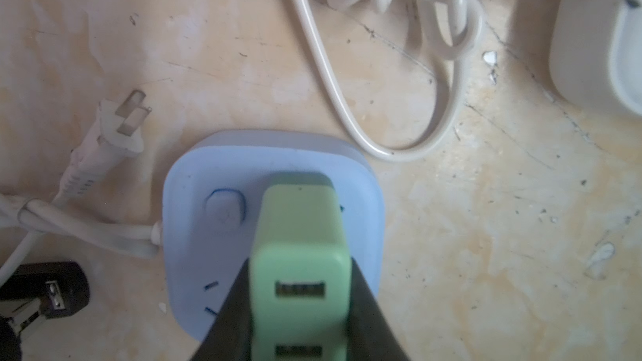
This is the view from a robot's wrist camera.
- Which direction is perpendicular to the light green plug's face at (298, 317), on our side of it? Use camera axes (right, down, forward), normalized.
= (0.06, 0.40, -0.92)
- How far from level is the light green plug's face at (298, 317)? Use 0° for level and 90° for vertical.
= 2 deg.
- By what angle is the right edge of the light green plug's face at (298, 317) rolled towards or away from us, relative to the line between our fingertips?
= Towards us by 2 deg.
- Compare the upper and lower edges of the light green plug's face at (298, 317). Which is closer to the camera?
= The upper edge.
